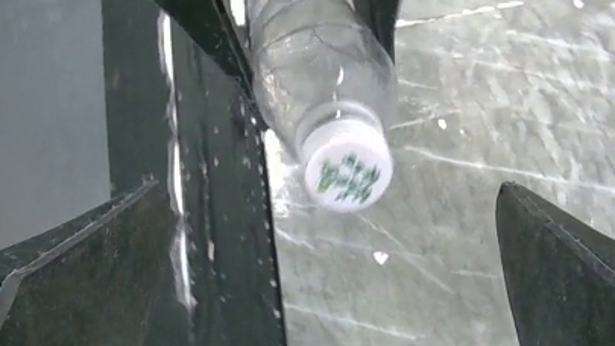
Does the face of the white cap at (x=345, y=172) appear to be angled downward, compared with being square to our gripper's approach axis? no
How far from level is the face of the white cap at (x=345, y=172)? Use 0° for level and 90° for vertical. 42°
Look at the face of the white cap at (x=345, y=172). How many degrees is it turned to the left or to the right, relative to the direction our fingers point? 10° right
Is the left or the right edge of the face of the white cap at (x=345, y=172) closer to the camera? left
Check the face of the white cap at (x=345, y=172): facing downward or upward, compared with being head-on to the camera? down
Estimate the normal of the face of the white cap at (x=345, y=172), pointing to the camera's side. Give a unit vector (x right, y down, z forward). x=0.07, y=0.49, z=-0.87
